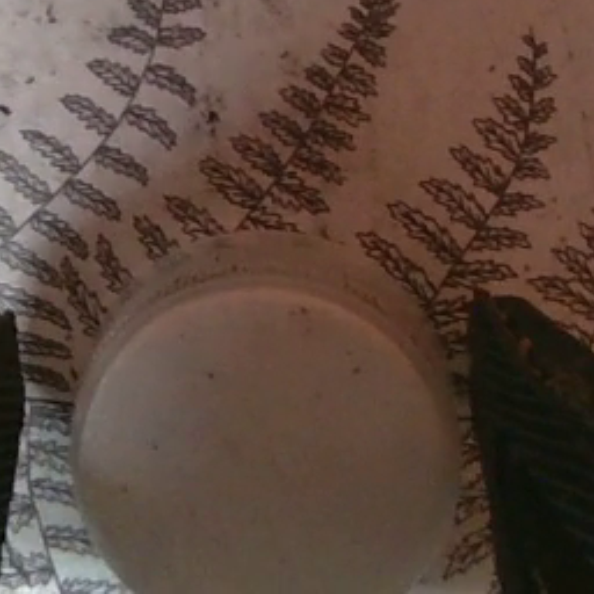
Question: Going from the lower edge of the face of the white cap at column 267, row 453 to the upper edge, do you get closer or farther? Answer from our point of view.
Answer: closer

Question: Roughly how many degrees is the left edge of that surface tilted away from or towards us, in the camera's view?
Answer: 2 deg away

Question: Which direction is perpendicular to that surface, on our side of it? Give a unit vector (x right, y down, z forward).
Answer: (0.00, 0.34, -0.94)

